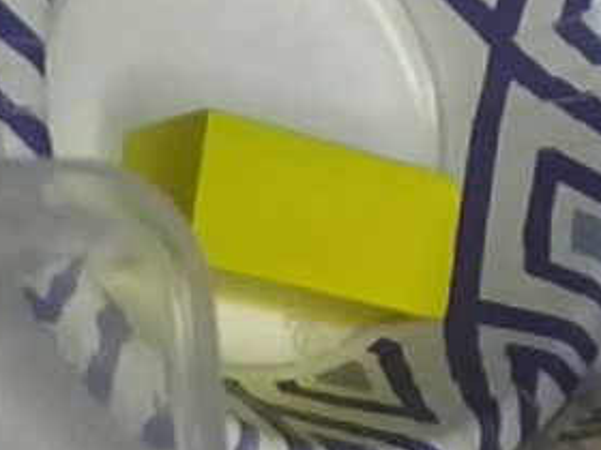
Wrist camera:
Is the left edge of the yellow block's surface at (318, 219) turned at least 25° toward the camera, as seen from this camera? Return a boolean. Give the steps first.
Normal (right, down, forward): x=0.57, y=-0.02, z=-0.82
Result: true
